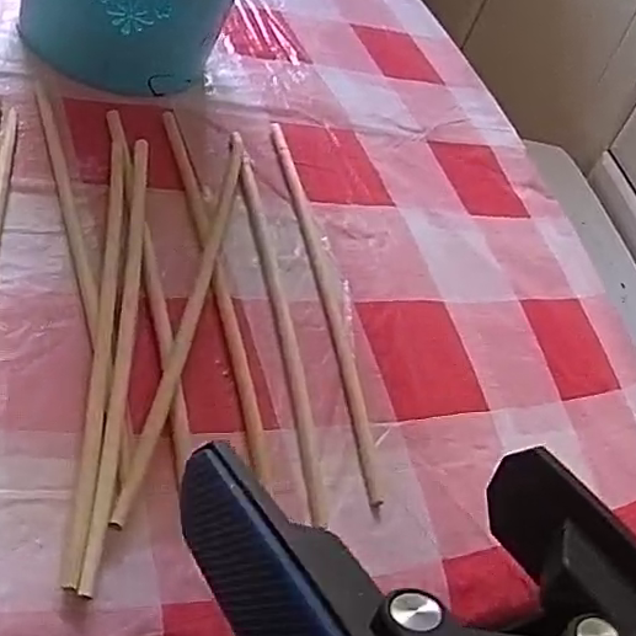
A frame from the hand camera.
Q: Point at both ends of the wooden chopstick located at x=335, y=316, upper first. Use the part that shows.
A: x=273, y=125 and x=376, y=511
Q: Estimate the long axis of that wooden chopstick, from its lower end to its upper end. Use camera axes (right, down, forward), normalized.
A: [-0.23, -0.79, 0.56]
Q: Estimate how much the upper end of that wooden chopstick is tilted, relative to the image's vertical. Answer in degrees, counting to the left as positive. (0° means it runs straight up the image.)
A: 15
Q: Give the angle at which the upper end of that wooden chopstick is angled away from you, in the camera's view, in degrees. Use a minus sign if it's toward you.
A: 37
